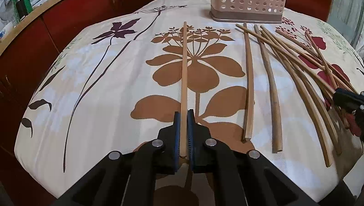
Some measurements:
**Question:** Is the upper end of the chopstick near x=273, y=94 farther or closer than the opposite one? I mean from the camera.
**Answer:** farther

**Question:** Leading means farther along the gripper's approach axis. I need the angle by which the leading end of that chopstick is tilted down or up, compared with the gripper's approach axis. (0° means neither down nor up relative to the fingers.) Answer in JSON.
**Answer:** {"direction": "up", "degrees": 35}

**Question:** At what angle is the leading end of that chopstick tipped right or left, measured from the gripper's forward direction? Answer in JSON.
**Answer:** {"direction": "right", "degrees": 18}

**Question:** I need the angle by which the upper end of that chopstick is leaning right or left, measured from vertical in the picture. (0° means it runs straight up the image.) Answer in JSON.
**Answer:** {"direction": "left", "degrees": 9}

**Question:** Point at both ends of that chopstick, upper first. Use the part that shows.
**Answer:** x=259, y=37 and x=277, y=152

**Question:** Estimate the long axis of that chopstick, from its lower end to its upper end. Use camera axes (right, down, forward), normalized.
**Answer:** (0.26, -0.83, 0.49)

